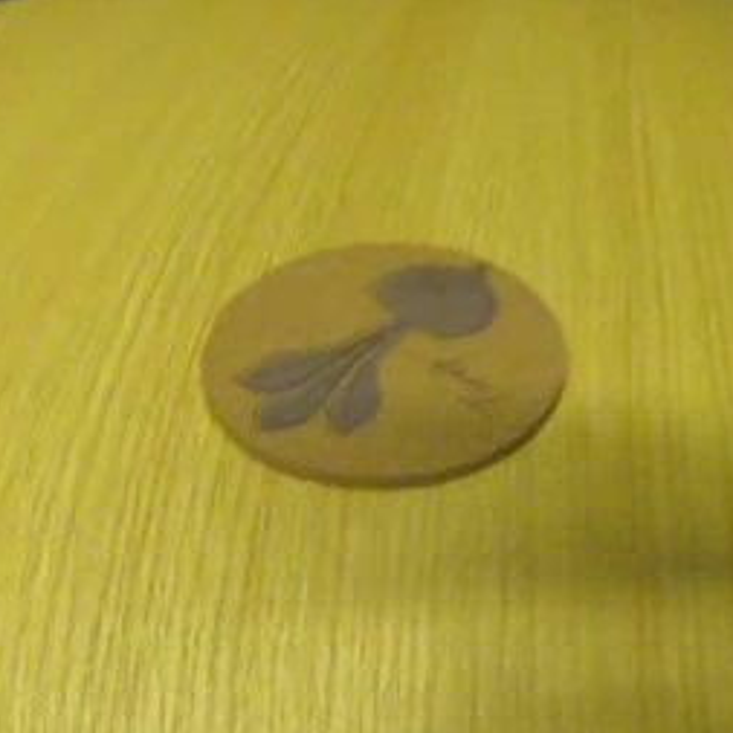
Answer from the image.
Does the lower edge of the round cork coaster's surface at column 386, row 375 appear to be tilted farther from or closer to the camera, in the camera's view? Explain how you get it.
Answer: Normal (right, down, forward): (0.03, -0.67, -0.75)
Result: Closer.
